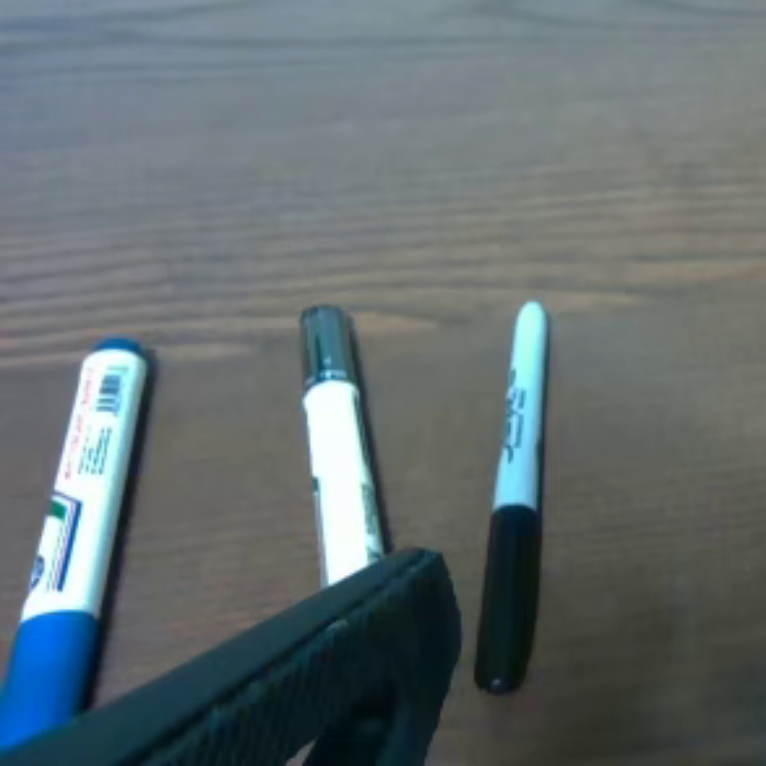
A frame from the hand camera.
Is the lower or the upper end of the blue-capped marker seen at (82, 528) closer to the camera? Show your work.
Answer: Ends: upper (117, 339); lower (40, 741)
Axis, lower to upper (right, down, forward): [-0.08, -0.74, 0.67]
Result: The lower end
